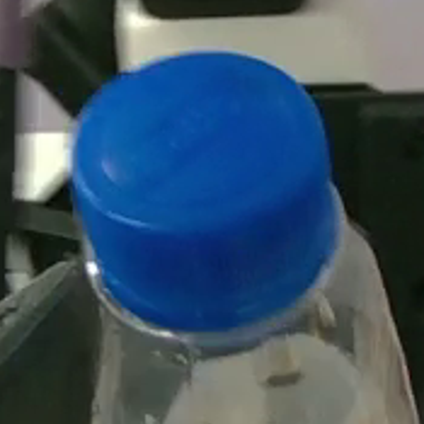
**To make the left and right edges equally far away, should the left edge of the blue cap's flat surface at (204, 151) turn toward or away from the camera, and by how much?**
Turn it 9° toward the camera.

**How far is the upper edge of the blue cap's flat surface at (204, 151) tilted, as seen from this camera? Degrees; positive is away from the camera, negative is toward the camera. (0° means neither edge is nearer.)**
39

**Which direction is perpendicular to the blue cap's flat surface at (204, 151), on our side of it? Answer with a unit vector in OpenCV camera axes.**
x=-0.12, y=-0.59, z=-0.80

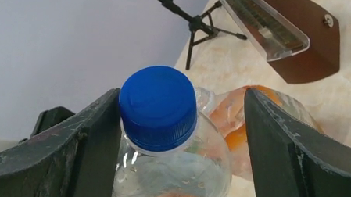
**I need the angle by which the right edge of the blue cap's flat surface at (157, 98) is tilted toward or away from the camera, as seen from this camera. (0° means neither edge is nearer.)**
4° toward.

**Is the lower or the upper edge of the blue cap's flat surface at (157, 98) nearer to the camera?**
Lower.

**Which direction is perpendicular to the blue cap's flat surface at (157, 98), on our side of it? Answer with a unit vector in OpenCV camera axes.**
x=-0.02, y=-0.42, z=-0.91

